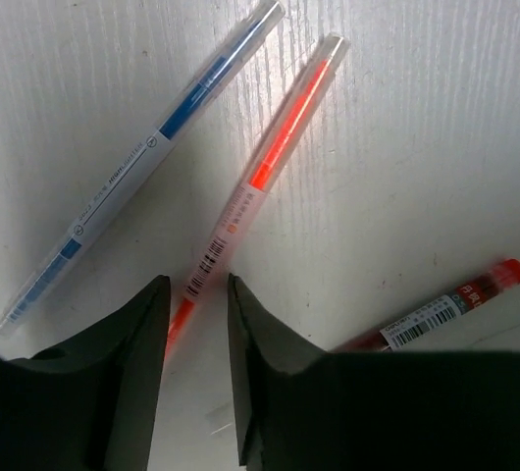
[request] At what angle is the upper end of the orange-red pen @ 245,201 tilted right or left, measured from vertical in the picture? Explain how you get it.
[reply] Ends: upper 341,36; lower 160,350
Result: 30° right.
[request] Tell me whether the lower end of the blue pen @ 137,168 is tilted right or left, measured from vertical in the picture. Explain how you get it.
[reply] Ends: lower 0,334; upper 278,2
Result: Left.
